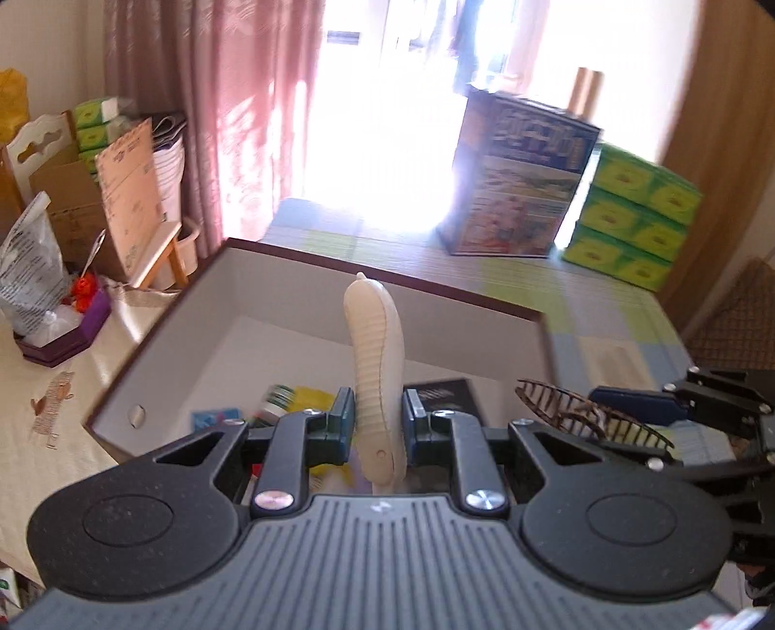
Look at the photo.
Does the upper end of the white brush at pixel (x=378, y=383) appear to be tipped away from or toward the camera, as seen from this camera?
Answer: Away.
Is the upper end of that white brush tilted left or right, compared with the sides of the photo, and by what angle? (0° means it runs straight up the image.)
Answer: 3° left.
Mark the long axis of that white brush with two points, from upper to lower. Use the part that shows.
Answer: (x=373, y=272) and (x=383, y=493)
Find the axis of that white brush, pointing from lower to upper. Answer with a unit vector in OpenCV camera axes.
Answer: (-0.06, -0.88, 0.48)
